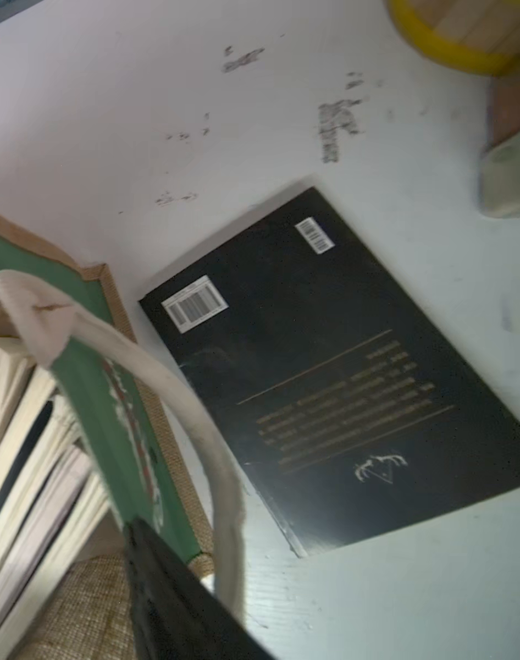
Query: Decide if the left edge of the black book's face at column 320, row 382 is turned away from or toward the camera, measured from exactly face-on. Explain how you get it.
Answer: Normal (right, down, forward): x=0.16, y=-0.06, z=-0.98
Result: Toward.
